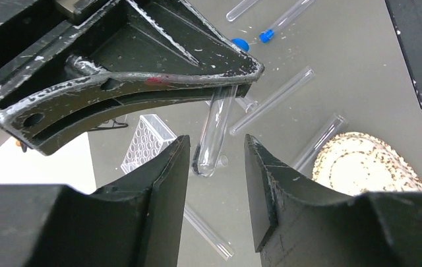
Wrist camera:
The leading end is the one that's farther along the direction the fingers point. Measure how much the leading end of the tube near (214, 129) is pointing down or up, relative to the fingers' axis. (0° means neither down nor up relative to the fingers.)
9° up
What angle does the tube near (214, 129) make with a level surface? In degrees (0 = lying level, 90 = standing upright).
34°
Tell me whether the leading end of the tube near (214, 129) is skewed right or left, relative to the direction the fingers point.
right
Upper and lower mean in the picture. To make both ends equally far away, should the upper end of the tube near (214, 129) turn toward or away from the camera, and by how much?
turn it 27° toward the camera
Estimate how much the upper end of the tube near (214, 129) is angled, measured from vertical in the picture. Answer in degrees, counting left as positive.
-15
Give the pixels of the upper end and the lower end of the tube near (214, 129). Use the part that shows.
(227, 82) and (202, 176)
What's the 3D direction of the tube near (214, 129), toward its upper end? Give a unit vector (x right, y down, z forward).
(0.24, -0.87, 0.42)
